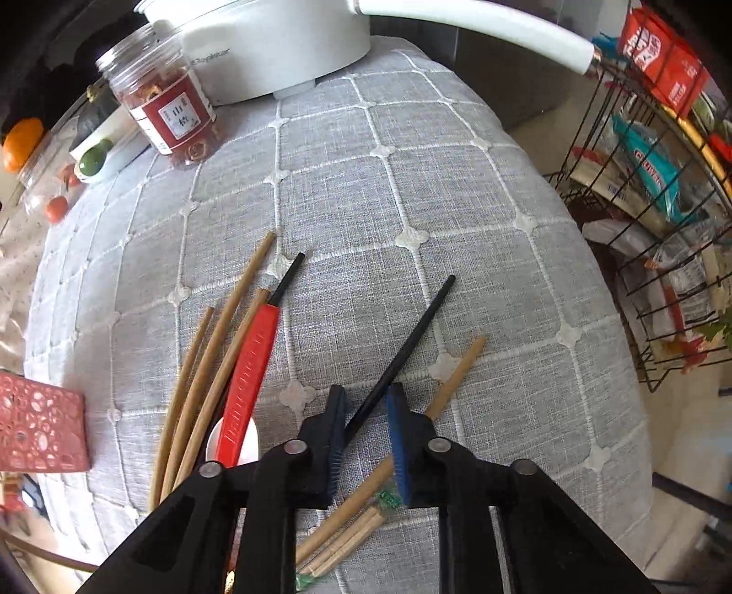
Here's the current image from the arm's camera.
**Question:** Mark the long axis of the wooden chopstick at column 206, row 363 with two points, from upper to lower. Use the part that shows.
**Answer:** column 272, row 232 and column 165, row 502

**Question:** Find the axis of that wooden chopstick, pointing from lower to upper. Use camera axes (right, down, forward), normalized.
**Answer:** x=0.36, y=-0.87, z=0.34

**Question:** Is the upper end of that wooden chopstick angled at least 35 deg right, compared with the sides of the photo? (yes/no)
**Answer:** No

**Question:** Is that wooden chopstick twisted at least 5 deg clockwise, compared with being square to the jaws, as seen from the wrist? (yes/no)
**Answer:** Yes

